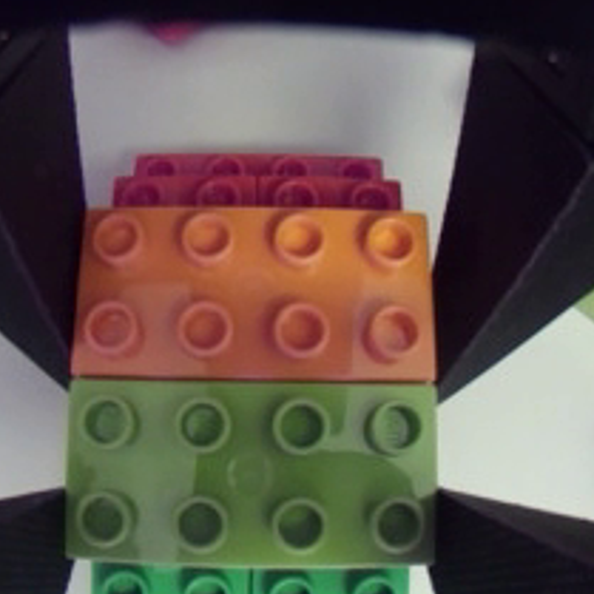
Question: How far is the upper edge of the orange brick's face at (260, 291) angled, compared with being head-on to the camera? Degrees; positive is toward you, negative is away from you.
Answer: -16

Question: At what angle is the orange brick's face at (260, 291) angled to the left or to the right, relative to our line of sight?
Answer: 0°

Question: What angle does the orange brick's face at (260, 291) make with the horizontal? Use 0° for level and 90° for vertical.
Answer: 1°

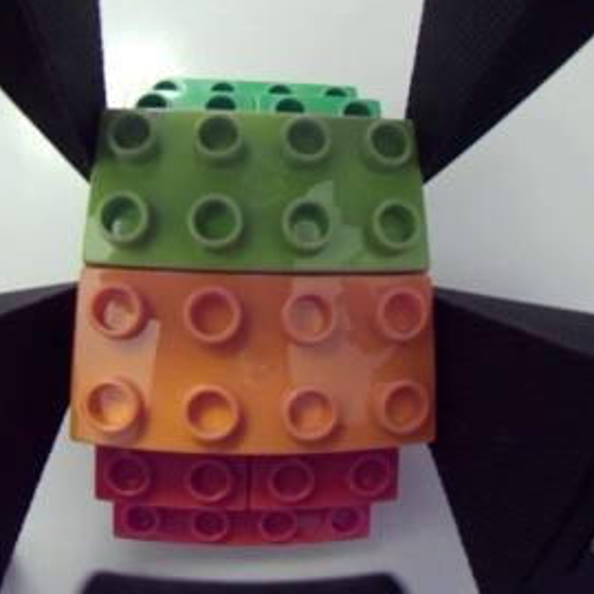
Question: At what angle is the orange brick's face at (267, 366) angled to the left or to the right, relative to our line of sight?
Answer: Right by 3°

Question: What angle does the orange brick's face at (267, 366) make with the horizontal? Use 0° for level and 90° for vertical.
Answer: 3°

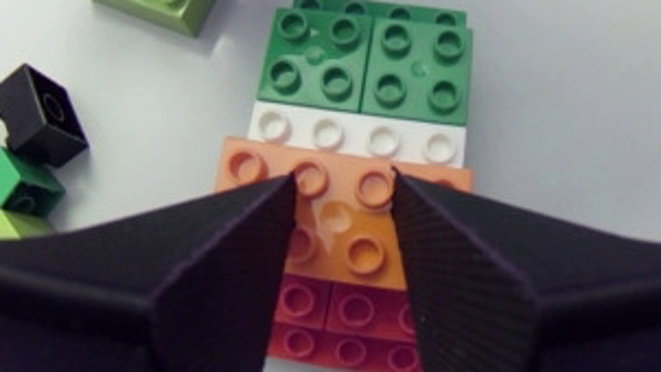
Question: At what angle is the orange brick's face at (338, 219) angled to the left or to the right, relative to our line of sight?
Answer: Left by 5°

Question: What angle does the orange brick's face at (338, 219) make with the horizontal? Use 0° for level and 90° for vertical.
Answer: 6°

